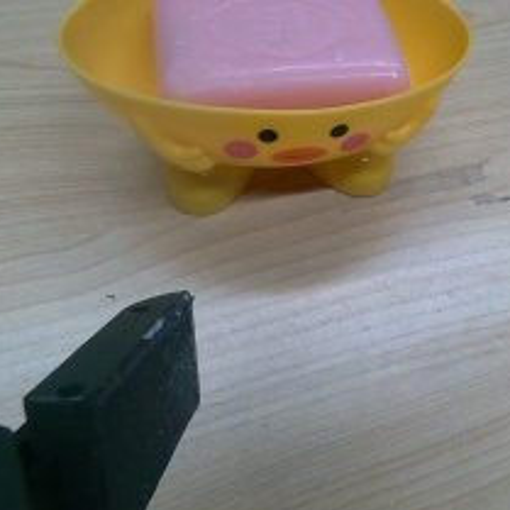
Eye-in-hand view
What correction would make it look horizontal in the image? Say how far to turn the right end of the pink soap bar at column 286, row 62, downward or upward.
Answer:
Turn it 1° down
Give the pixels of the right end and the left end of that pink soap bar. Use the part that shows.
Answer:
column 410, row 61 and column 158, row 64
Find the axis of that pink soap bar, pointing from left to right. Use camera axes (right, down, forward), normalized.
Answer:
(1.00, -0.08, 0.03)
